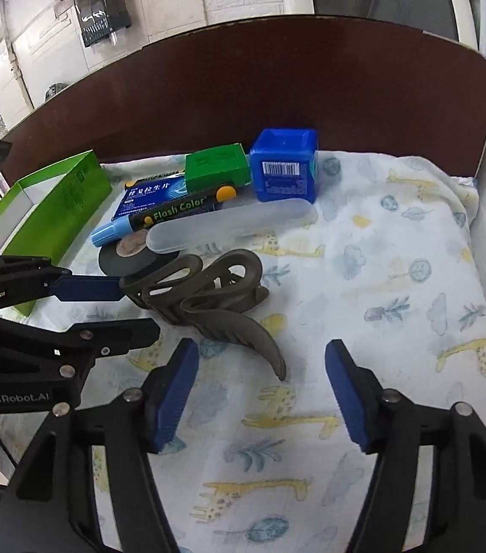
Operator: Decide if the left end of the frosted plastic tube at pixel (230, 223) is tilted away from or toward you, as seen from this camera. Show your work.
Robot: Ends: left (146, 242); right (316, 208)
Axis, right to left (right, down, forward): (-0.96, 0.23, -0.17)
Result: Toward
